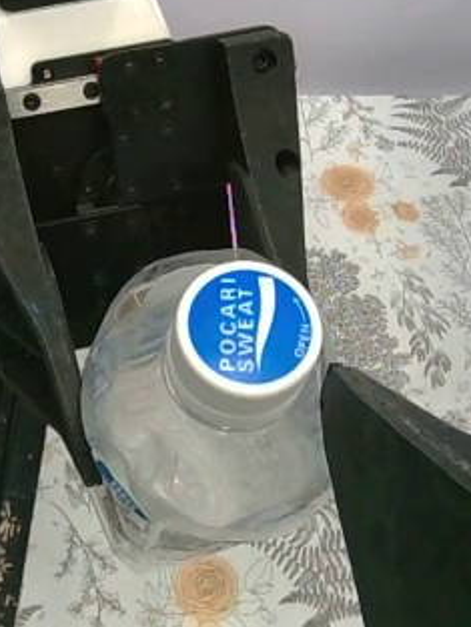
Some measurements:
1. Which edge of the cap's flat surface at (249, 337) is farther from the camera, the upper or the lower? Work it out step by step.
Normal (right, down, forward): x=0.12, y=-0.38, z=-0.92
Result: upper
